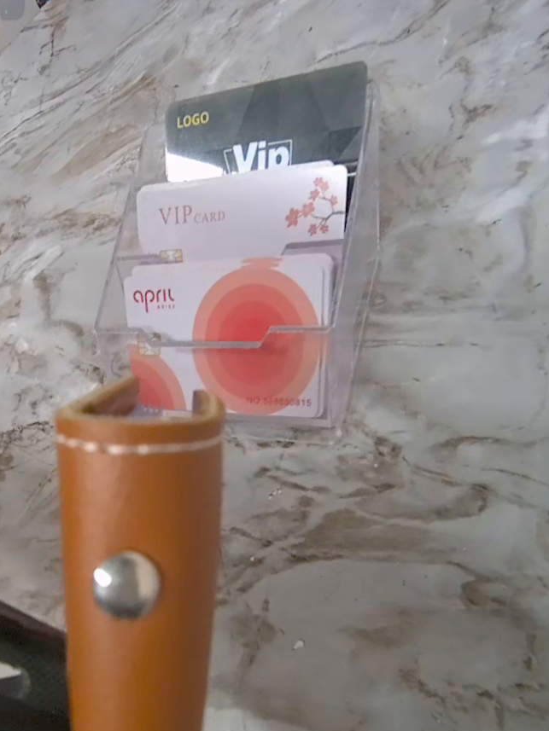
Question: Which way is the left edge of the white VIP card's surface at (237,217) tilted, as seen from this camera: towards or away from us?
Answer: away from us

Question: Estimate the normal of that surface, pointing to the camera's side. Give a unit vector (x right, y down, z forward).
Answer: (-0.27, -0.02, -0.96)

